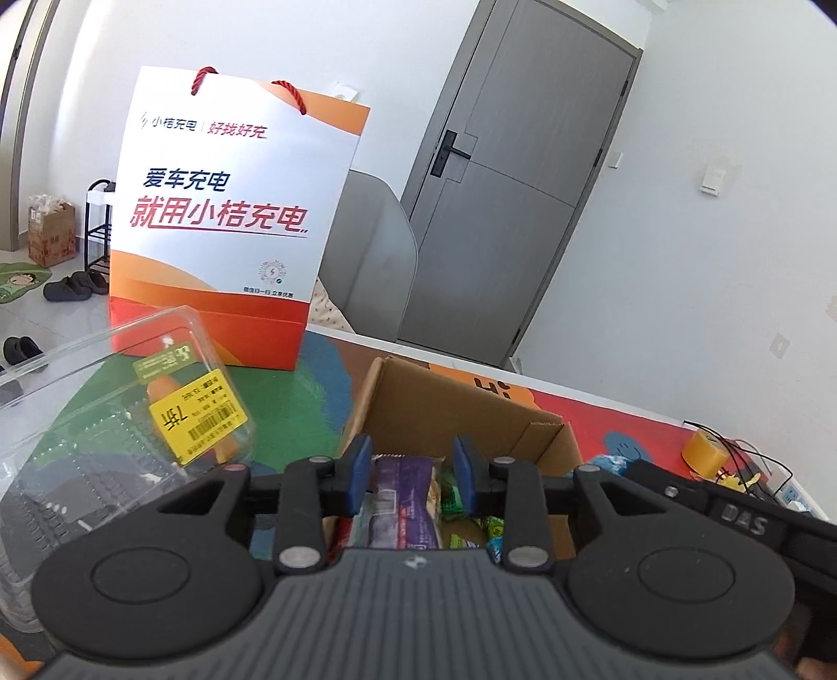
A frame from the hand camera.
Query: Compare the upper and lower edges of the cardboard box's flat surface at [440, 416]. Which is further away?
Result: The lower edge
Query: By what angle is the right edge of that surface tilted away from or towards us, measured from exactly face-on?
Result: 0°
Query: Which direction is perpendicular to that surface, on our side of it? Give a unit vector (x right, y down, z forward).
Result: (-0.05, 0.39, -0.92)
